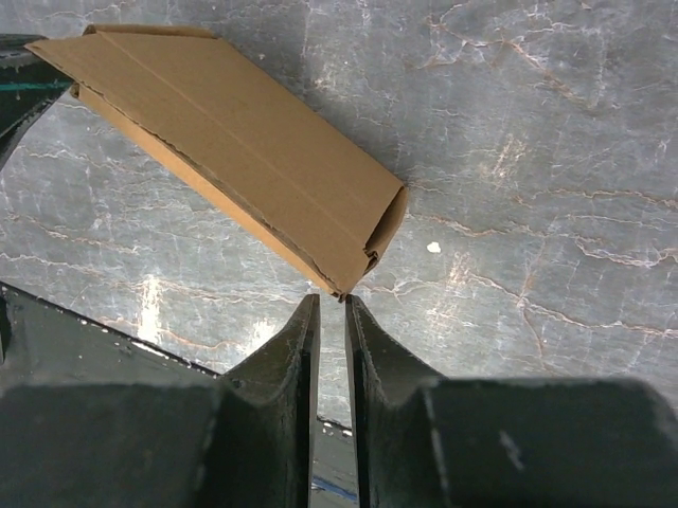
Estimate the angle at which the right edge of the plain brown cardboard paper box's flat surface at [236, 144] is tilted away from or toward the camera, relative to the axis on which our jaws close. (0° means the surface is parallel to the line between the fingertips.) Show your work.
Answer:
Normal (right, down, forward): (0.54, -0.55, -0.63)
Line between the fingertips: (1.00, -0.01, 0.01)
Result: 33 deg away from the camera
